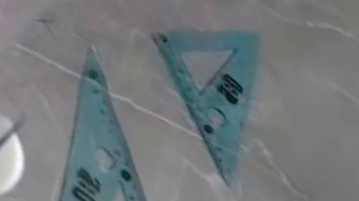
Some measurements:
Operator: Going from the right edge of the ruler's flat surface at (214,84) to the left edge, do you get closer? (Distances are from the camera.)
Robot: Yep.
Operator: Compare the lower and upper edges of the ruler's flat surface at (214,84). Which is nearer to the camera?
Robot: The lower edge.
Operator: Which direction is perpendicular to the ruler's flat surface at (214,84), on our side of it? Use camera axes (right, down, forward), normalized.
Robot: (0.56, -0.47, -0.68)
